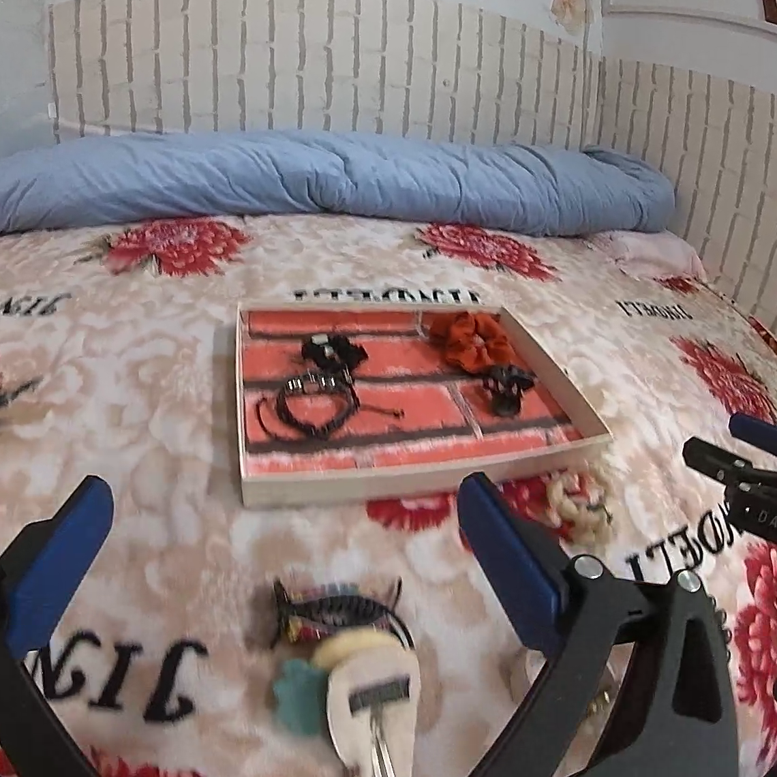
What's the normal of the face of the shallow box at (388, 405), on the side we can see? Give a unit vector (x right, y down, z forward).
(0.19, -0.76, -0.61)
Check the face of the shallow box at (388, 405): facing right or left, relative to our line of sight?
right
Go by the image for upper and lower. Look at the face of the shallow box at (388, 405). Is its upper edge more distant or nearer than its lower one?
more distant
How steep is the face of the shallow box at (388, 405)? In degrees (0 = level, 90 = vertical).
1°
